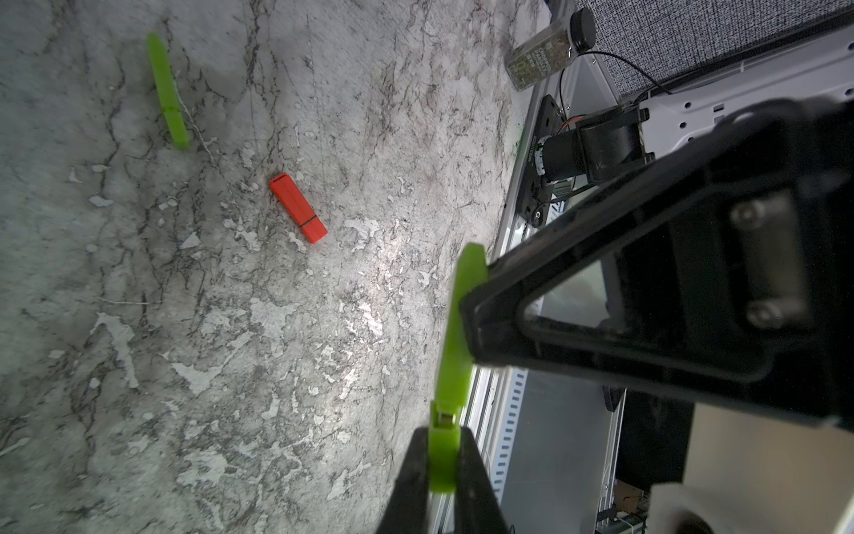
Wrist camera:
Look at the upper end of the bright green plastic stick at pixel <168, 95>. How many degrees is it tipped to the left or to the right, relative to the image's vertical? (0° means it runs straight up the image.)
15 degrees left
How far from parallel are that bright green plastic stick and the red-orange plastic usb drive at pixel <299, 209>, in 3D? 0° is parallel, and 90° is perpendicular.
25 degrees
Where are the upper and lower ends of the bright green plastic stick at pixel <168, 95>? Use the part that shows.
<152, 33> and <182, 150>
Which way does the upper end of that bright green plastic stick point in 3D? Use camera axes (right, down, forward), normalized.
[-0.18, -0.98, -0.10]
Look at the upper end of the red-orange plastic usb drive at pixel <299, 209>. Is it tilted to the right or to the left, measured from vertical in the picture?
left
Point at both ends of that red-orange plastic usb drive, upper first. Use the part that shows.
<276, 176> and <320, 240>
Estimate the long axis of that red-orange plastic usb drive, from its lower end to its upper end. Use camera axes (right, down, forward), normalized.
[-0.47, -0.80, -0.37]
